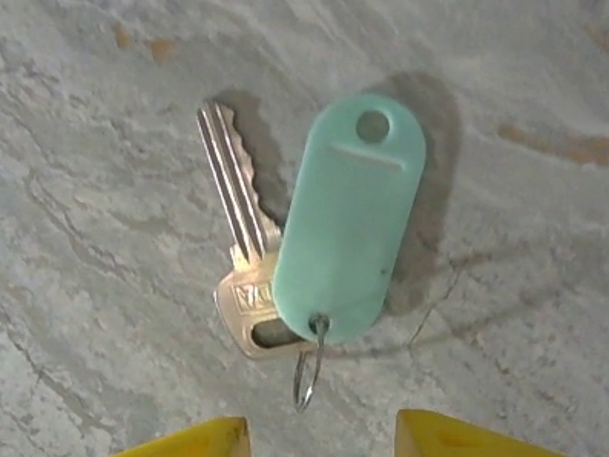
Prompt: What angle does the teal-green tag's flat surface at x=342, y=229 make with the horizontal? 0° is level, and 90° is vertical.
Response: 3 degrees

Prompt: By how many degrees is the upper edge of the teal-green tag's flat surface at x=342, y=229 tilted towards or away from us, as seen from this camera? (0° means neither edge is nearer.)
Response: 14 degrees towards

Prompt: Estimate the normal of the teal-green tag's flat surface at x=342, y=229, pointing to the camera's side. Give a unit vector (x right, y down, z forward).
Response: [-0.07, 0.25, -0.97]

